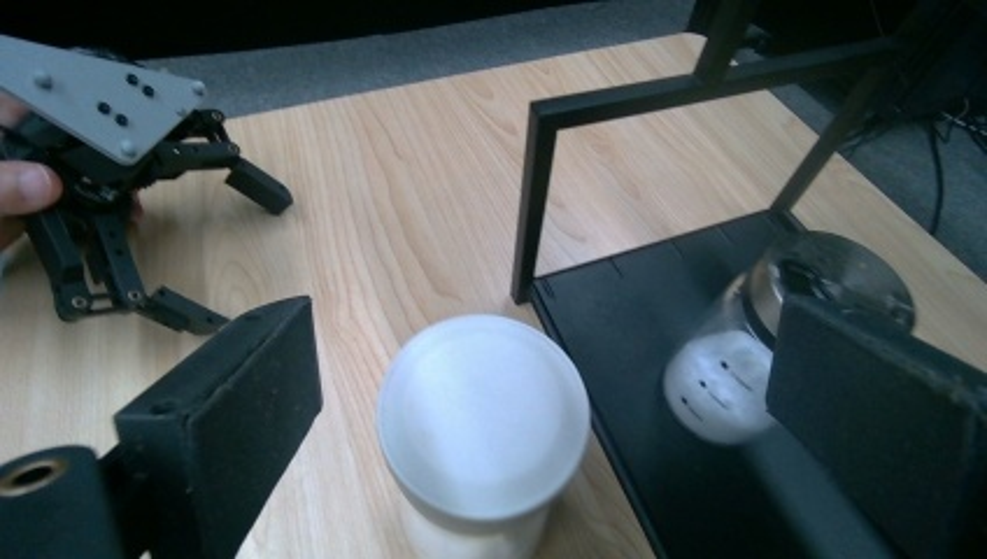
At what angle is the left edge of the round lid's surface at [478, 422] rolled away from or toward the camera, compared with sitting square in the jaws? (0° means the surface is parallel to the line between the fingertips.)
2 degrees toward the camera
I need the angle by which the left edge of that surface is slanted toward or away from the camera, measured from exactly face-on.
1 degree toward the camera
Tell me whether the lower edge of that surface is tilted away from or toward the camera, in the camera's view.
toward the camera
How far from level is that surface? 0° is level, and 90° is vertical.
2 degrees
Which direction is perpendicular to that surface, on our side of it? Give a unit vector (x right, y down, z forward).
[0.04, -0.55, -0.83]
